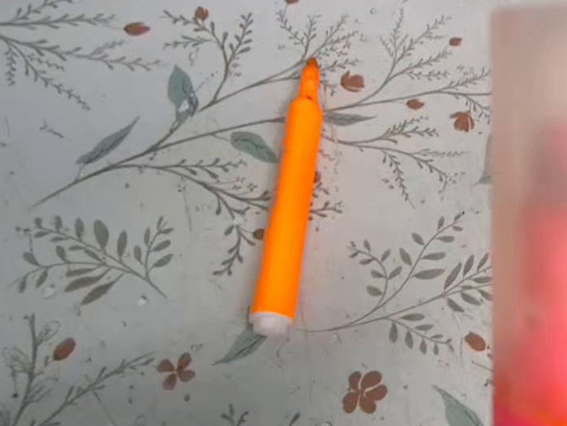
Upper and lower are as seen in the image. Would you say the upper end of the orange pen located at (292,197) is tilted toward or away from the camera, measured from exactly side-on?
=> Away from the camera
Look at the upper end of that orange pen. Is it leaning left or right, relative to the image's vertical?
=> Right
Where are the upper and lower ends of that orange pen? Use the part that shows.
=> (313,58) and (271,335)
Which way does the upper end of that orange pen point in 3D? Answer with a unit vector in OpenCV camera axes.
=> x=0.15, y=-0.90, z=0.41
